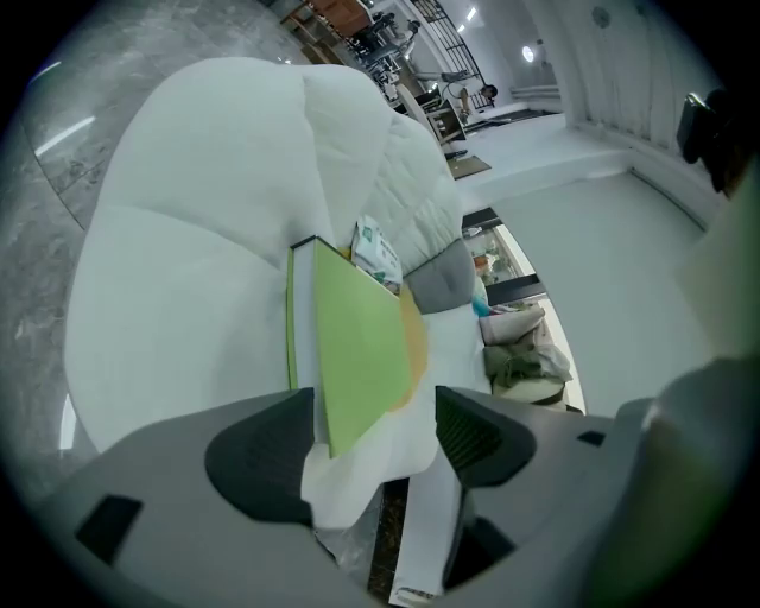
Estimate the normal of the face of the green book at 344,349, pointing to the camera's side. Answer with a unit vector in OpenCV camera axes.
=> (0.91, -0.20, -0.35)
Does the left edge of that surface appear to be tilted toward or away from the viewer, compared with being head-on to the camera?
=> toward the viewer
